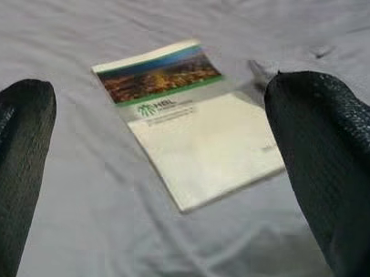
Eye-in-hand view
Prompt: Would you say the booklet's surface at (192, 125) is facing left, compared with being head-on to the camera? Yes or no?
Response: No.

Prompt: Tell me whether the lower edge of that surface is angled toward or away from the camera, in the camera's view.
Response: Toward.

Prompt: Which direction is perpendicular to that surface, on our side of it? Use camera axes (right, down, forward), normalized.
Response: [0.14, -0.67, -0.73]

